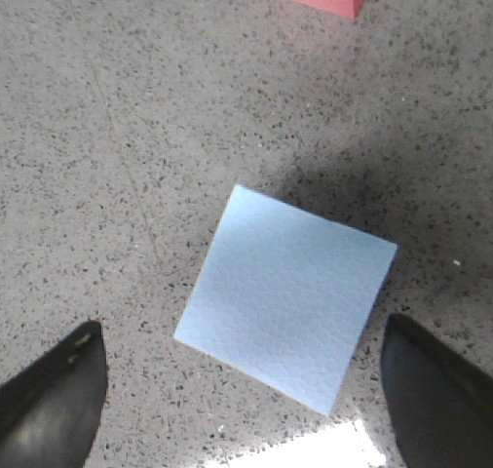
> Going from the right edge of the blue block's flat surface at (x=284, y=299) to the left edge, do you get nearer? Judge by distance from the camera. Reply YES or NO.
NO
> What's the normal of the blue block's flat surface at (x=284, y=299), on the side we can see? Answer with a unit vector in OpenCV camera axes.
(-0.24, -0.11, -0.96)
